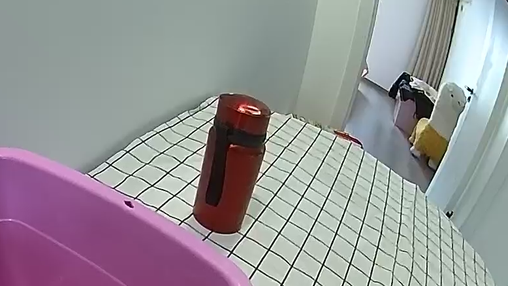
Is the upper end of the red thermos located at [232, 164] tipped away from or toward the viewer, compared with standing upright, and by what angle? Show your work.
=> Ends: upper [245, 94]; lower [215, 234]
Axis, lower to upper (right, down, forward): (0.25, -0.89, -0.37)
Up: (0.29, -0.86, -0.42)
Result: Away by 3 degrees
